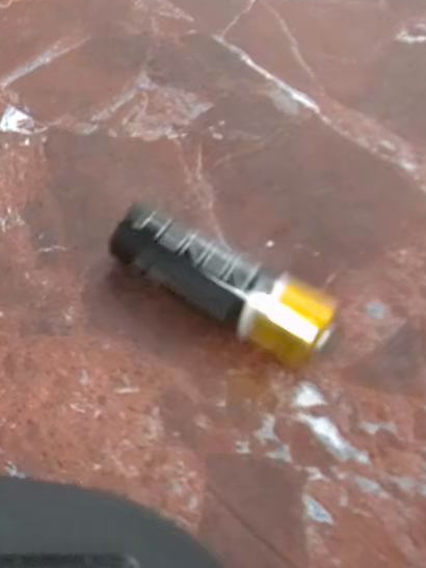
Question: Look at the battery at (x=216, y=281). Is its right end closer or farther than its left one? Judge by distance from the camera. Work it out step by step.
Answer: Ends: right (x=325, y=343); left (x=117, y=224)
Axis, left to right (right, down, forward): [0.84, 0.51, -0.17]
Result: closer

